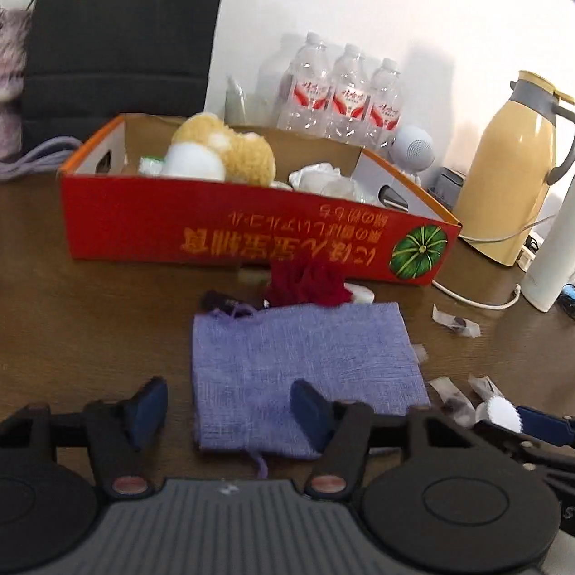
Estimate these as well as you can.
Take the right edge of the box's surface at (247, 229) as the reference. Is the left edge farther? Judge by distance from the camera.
No.
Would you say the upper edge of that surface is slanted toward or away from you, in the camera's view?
Toward.
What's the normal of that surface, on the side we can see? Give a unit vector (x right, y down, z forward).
(0.21, 0.66, -0.72)
